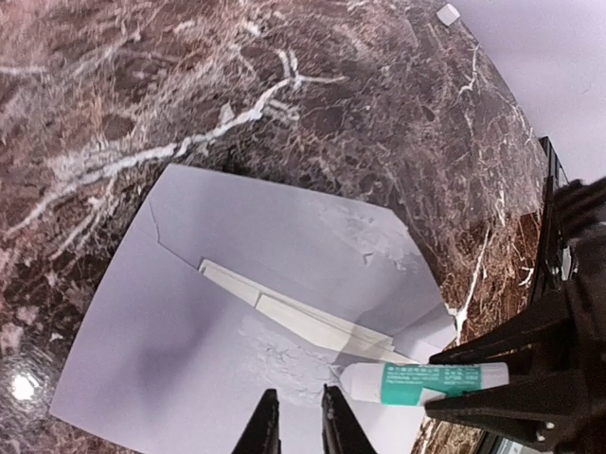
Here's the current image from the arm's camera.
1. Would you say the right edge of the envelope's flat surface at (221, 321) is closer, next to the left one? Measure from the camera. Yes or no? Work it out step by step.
Normal (right, down, forward): x=0.48, y=-0.19, z=-0.86
Result: no
